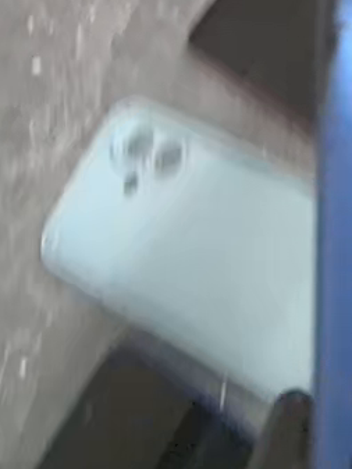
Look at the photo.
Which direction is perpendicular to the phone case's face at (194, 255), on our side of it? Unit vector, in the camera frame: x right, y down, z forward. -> (-0.45, -0.35, -0.82)
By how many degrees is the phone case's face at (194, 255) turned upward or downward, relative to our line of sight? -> 21 deg upward
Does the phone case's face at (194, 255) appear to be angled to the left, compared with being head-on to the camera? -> yes
